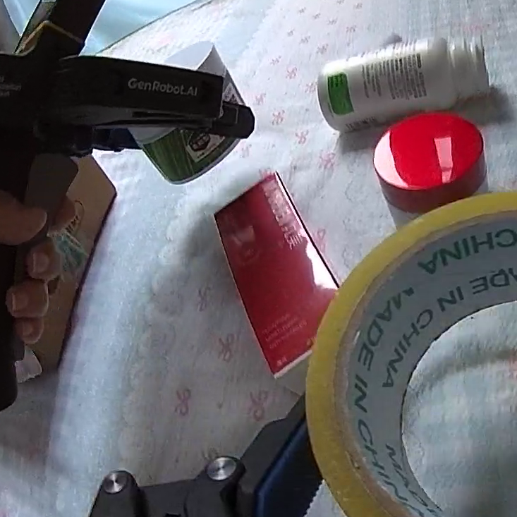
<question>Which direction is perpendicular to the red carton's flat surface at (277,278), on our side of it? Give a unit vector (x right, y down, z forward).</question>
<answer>[-0.52, -0.52, -0.68]</answer>
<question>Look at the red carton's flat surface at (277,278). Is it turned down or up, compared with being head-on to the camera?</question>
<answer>up</answer>
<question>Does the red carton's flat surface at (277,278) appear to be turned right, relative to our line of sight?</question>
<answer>no</answer>
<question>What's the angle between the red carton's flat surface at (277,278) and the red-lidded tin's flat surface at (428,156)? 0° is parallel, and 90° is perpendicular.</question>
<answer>2°</answer>
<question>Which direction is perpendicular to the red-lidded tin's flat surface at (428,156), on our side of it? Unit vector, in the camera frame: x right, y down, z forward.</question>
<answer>[-0.52, -0.49, -0.70]</answer>
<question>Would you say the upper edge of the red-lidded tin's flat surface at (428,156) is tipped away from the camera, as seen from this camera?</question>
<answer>yes</answer>
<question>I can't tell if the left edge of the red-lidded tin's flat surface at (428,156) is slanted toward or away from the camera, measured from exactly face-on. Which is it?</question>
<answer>away</answer>
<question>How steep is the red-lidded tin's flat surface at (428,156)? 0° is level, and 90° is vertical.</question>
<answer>3°</answer>
